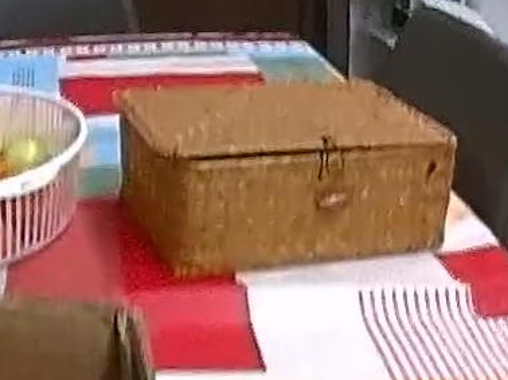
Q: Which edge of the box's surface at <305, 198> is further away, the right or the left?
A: Right
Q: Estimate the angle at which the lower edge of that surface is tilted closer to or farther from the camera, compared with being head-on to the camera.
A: 24° farther
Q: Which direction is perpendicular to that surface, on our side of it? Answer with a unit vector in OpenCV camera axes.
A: [0.39, 0.36, -0.85]
